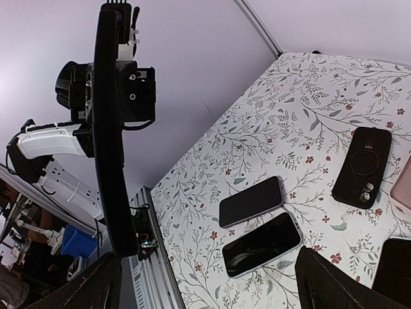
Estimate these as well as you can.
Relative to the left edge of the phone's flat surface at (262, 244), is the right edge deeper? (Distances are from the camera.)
Nope.
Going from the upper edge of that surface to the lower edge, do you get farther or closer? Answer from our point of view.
Closer.
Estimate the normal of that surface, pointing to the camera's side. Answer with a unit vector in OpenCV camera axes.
(-0.62, -0.57, -0.54)
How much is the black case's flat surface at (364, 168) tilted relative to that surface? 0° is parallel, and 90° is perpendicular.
1 deg.
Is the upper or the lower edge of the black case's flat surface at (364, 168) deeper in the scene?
Upper.
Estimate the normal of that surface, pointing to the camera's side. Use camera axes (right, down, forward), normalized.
(-0.63, -0.57, -0.53)
